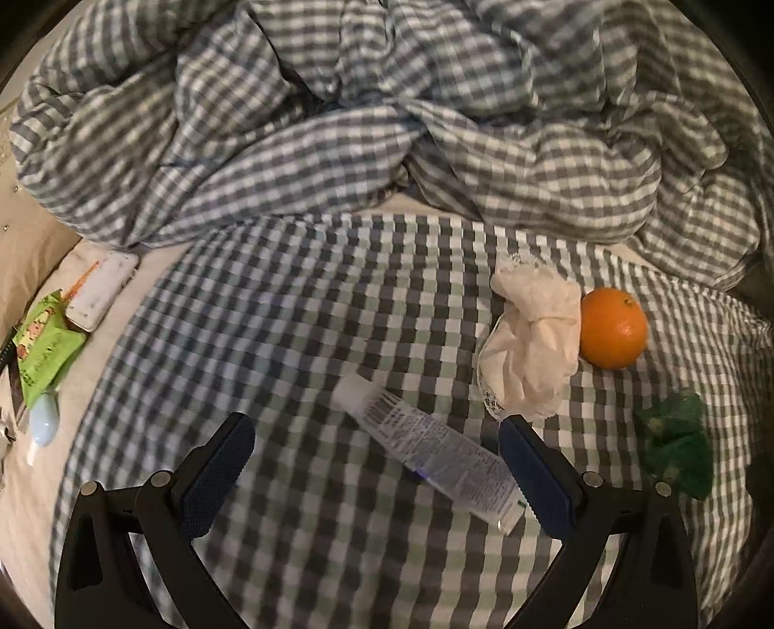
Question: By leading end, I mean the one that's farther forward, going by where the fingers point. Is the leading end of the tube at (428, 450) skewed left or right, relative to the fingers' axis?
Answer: Left

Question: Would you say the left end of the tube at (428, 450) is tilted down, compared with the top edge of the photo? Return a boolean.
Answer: False

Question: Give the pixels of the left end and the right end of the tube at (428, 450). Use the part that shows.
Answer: (335, 379) and (523, 514)

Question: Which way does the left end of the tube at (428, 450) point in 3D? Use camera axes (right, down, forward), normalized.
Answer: (-0.78, -0.51, 0.36)

